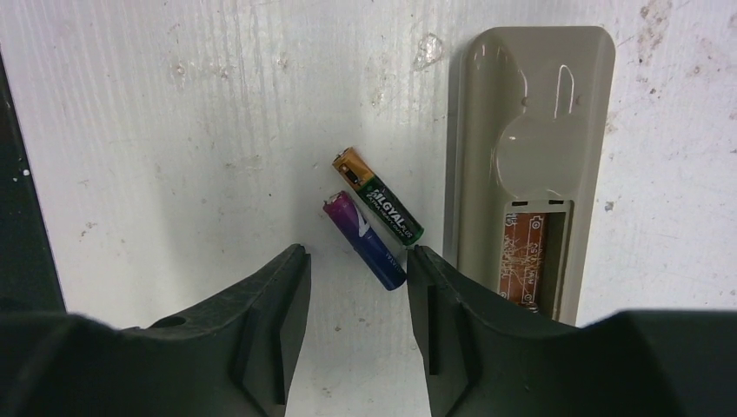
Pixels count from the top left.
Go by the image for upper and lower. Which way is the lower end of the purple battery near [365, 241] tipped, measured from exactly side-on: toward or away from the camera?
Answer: Away.
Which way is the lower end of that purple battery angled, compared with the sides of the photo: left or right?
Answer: Right.
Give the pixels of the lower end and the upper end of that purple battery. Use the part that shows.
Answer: [400, 286] and [331, 196]
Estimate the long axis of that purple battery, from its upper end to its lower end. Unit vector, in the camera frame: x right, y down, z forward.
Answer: x=0.57, y=0.77, z=0.28
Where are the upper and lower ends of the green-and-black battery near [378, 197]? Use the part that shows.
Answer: [339, 154] and [416, 241]
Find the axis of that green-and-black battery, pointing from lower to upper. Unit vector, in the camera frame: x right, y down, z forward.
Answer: x=-0.65, y=-0.72, z=-0.23
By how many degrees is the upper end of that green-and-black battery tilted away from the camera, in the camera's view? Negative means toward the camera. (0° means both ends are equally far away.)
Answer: -14
